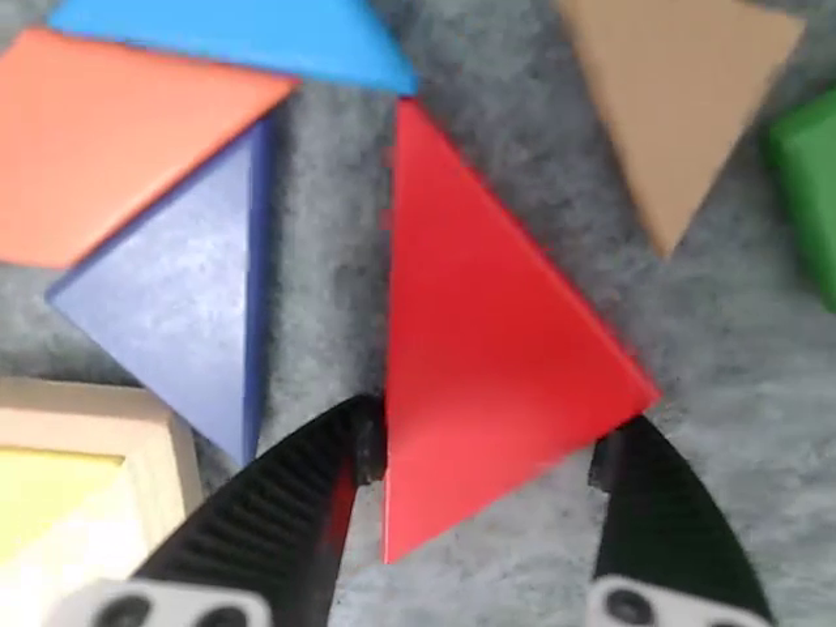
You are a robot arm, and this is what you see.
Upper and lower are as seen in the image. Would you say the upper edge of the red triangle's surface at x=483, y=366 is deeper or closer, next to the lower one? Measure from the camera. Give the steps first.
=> Normal (right, down, forward): x=-0.02, y=0.52, z=-0.85
Result: closer
